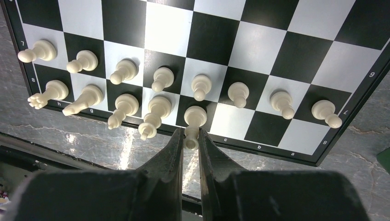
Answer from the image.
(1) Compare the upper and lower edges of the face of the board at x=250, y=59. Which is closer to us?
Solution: The upper edge.
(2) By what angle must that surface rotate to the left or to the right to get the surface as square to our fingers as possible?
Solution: Turn it 7° to the right.
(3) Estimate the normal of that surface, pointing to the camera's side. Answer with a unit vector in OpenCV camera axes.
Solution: (-0.11, 0.51, -0.85)
